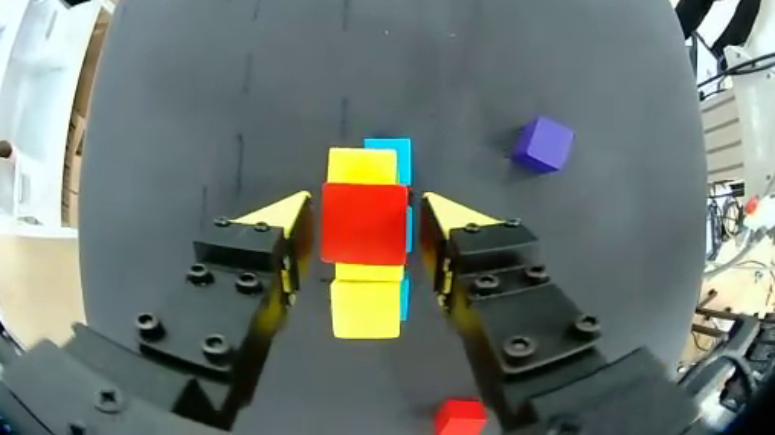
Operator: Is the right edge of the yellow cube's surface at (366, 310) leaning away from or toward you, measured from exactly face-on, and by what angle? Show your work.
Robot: Normal (right, down, forward): x=0.00, y=0.06, z=-1.00
Result: toward me by 4 deg
